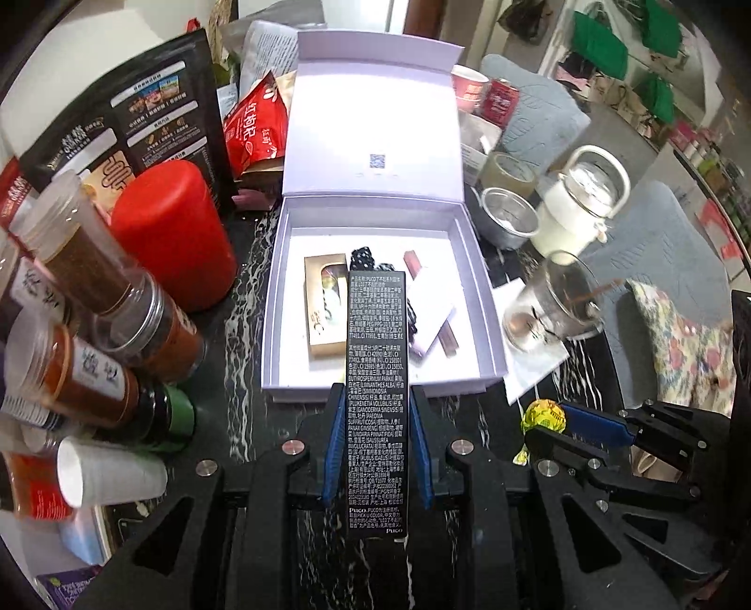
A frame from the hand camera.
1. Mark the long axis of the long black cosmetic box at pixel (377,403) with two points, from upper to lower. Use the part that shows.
(377,267) and (376,537)
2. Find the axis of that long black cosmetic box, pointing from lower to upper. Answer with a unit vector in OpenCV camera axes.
[0.00, -0.96, 0.30]
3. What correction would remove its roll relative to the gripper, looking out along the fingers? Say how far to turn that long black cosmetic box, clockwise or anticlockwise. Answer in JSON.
{"turn": "none", "degrees": 0}
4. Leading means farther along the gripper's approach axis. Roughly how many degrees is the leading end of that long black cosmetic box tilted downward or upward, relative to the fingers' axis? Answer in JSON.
{"direction": "up", "degrees": 60}
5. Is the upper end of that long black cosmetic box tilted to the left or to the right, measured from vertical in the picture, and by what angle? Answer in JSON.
{"direction": "none", "degrees": 0}
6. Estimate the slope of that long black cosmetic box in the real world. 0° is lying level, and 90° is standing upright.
10 degrees.
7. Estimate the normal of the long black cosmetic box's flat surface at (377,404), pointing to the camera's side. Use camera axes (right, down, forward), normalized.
[0.05, -0.29, -0.96]
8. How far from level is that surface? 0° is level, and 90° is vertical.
11 degrees.
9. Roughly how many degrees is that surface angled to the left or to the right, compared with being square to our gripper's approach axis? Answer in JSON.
{"direction": "right", "degrees": 2}
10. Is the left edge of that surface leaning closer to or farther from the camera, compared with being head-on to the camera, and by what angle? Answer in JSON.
{"direction": "closer", "degrees": 3}
